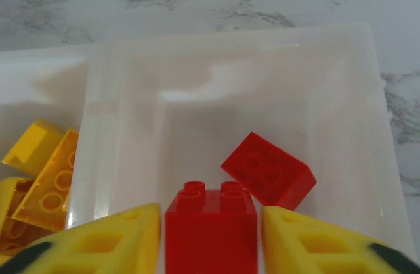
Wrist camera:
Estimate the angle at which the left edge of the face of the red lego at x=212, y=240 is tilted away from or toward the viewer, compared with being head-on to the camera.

1 degree toward

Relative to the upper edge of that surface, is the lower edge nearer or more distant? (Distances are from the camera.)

More distant

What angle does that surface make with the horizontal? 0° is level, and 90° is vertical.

20 degrees

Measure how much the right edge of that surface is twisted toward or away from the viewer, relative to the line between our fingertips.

1 degree away

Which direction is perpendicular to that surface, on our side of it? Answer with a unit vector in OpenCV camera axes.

(0.01, 0.07, -1.00)

